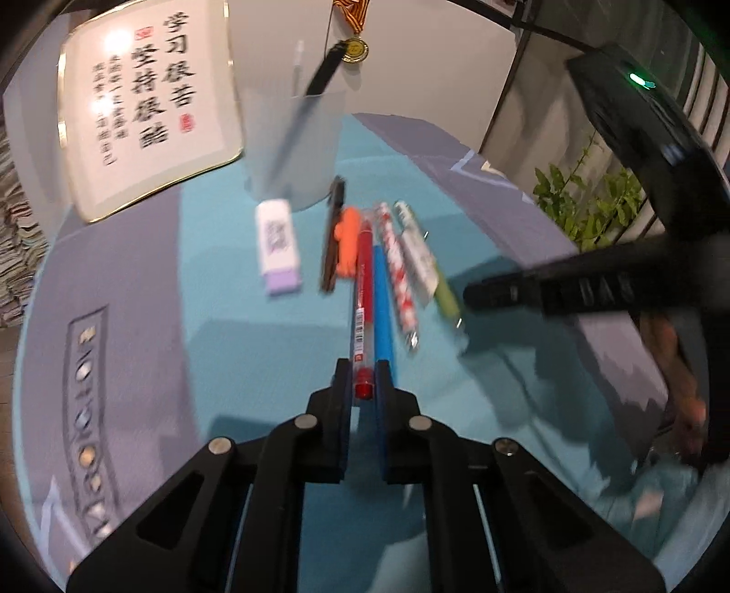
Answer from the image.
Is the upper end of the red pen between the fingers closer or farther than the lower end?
farther
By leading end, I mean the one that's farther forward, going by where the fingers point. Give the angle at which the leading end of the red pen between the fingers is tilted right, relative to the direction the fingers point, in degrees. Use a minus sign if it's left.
1
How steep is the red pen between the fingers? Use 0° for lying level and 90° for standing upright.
2 degrees
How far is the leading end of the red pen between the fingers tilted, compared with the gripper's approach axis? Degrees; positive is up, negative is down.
36
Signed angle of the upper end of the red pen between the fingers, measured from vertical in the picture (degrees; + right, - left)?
1
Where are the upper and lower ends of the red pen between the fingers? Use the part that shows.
x=365, y=216 and x=363, y=399
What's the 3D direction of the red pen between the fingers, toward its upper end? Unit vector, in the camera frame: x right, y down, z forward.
x=0.01, y=-0.77, z=0.63
